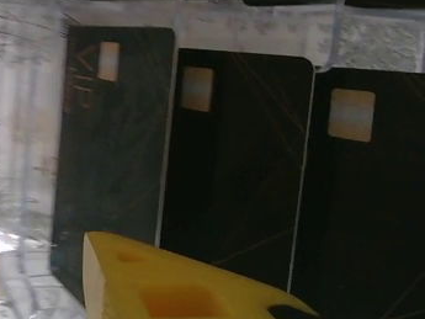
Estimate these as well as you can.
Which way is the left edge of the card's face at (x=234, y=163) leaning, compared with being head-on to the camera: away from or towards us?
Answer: away
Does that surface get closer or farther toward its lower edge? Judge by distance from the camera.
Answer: farther
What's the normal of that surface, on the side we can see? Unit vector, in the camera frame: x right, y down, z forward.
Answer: x=-0.44, y=0.13, z=-0.89
